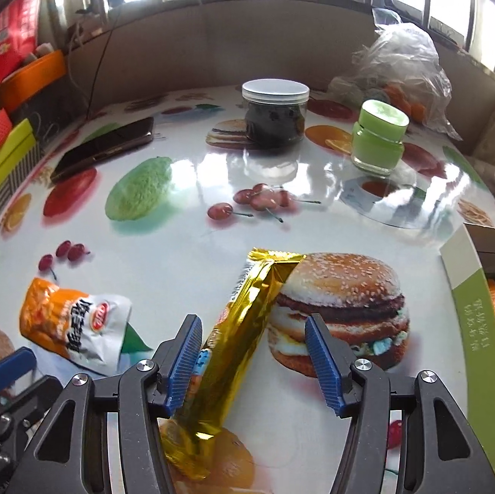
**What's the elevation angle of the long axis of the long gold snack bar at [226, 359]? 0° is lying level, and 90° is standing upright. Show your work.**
Ends: upper [276, 243]; lower [175, 471]
Axis, lower to upper (right, down, forward): x=0.38, y=-0.79, z=0.48
Up: x=-0.04, y=-0.57, z=-0.82
Result: 2 degrees

